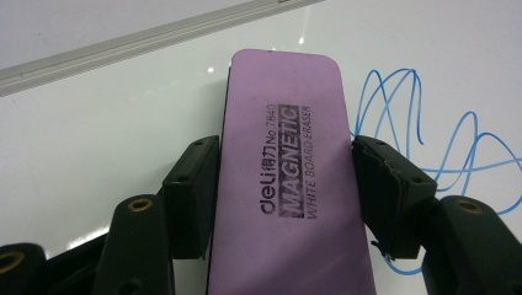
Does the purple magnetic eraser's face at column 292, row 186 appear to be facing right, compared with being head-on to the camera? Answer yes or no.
Yes.
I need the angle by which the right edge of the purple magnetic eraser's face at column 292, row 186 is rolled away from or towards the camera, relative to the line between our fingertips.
Away by 4 degrees.
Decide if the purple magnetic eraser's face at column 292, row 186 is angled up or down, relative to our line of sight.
Up.
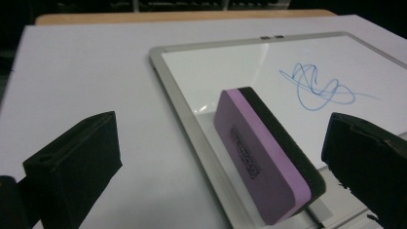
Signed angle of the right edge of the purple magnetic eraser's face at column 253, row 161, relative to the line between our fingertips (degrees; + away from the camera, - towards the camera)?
-67
